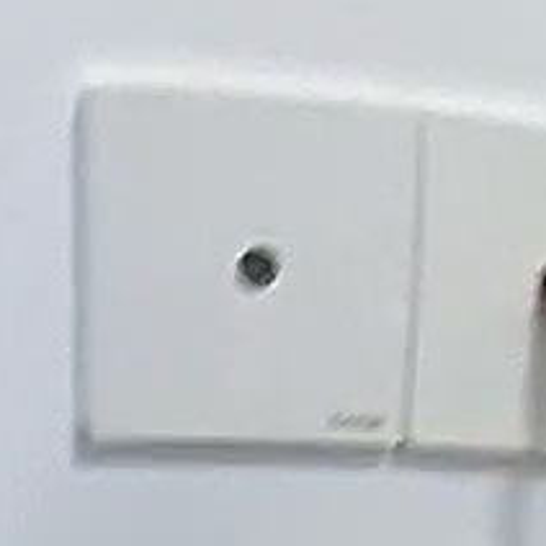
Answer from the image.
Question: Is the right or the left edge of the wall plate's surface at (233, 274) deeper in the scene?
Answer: right

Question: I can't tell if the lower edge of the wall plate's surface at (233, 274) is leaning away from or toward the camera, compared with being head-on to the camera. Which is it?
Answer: away

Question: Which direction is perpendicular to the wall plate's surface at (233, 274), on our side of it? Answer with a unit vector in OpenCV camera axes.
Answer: x=0.37, y=0.19, z=-0.91

